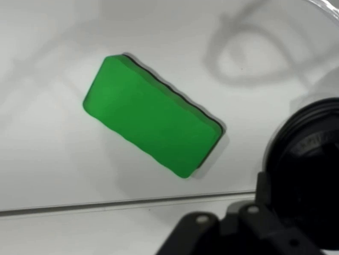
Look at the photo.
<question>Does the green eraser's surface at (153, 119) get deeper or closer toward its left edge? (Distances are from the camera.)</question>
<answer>Deeper.</answer>
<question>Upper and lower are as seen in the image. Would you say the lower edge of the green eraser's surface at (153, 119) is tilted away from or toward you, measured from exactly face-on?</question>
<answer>Away.</answer>
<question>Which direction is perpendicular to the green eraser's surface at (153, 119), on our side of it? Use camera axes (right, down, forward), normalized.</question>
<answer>[-0.35, 0.27, -0.90]</answer>
